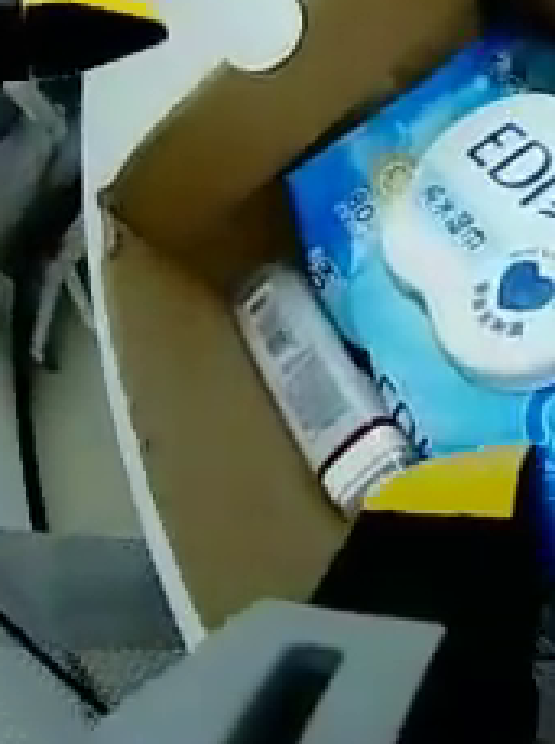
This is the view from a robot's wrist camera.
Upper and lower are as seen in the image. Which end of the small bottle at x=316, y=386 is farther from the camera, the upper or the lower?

The upper end

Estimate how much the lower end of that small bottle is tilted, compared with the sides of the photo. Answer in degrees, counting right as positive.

30

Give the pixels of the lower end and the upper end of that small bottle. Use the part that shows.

x=383, y=495 and x=256, y=273

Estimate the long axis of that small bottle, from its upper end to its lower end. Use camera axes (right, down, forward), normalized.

(0.33, 0.66, -0.67)

